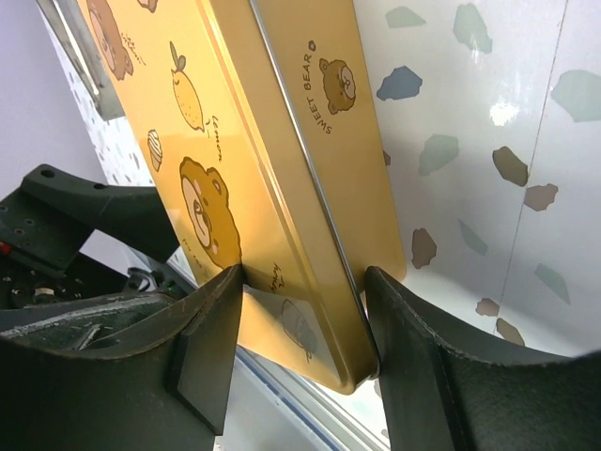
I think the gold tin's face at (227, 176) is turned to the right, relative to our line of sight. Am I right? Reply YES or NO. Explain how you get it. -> Normal (right, down, forward): (-0.74, 0.39, -0.54)
Result: NO
